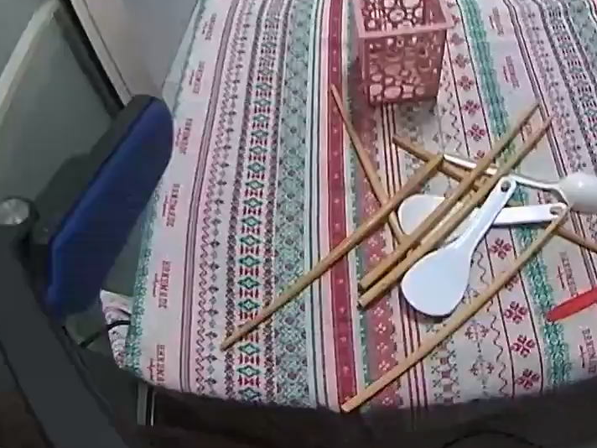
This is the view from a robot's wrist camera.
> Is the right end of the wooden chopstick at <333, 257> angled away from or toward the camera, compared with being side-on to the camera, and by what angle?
away by 15°
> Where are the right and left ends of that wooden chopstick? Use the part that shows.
<442, 155> and <220, 349>
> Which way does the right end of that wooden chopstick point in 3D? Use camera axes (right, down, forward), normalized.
[0.74, -0.63, 0.24]
